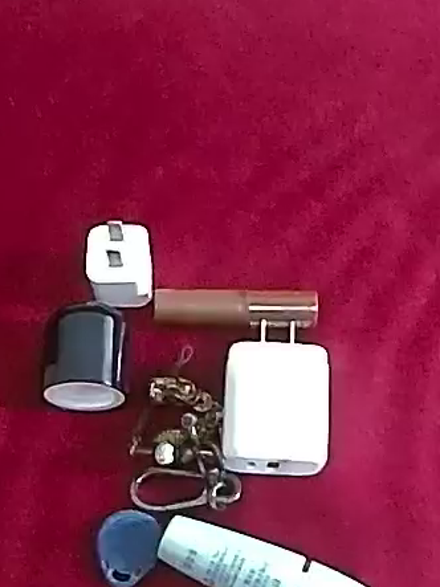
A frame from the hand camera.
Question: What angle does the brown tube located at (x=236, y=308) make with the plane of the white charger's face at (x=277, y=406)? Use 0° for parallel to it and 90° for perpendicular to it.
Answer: 1 deg.

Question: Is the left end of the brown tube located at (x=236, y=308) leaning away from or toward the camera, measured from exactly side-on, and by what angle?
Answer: 1 deg toward the camera.

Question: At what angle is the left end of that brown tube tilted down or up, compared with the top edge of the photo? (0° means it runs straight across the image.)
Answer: 1 deg up.

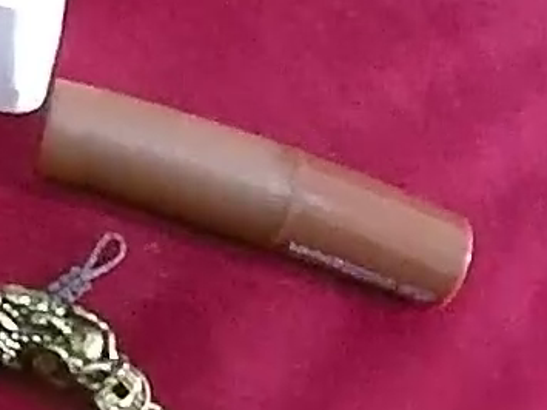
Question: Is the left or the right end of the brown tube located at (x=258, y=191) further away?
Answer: The right end.

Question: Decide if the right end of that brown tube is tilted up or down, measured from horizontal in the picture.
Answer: Down.

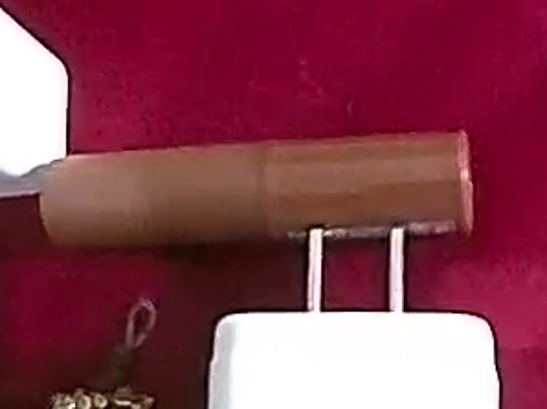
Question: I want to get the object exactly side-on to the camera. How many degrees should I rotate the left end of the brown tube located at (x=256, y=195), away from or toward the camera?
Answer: Turn it 13 deg toward the camera.

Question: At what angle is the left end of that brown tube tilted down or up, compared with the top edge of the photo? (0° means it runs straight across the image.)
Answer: 4 deg down.

